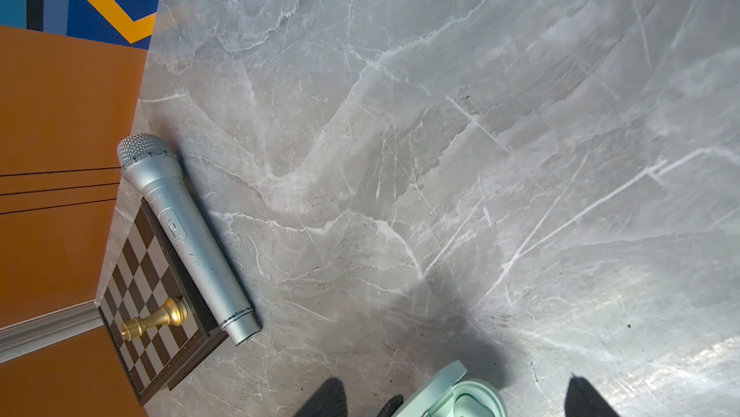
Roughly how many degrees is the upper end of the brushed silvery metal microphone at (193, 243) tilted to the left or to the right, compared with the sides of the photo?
left by 29 deg
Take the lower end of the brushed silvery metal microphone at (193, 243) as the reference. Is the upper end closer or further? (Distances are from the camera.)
further
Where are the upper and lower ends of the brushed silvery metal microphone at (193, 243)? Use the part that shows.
(133, 134) and (247, 338)
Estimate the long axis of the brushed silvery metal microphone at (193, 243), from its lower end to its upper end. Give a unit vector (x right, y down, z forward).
x=-0.52, y=-0.83, z=0.19
